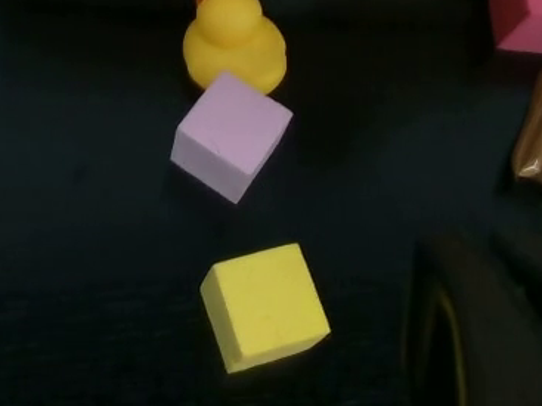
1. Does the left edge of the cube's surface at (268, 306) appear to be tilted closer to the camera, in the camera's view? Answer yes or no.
yes
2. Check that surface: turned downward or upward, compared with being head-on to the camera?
up
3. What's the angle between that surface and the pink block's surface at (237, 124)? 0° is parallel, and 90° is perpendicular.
3°
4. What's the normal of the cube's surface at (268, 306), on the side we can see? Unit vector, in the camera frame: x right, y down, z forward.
[0.23, -0.34, -0.91]
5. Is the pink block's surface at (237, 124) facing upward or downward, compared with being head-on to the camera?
up
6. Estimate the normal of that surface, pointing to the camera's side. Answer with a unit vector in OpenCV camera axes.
[0.19, -0.35, -0.92]
